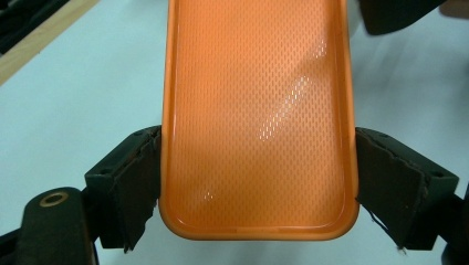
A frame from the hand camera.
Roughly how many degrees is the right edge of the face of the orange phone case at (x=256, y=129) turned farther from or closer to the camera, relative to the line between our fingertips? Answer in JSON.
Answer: {"direction": "closer", "degrees": 1}
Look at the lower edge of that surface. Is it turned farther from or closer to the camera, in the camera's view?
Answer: closer
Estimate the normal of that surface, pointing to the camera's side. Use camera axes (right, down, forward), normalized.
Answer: x=-0.01, y=-0.14, z=-0.99
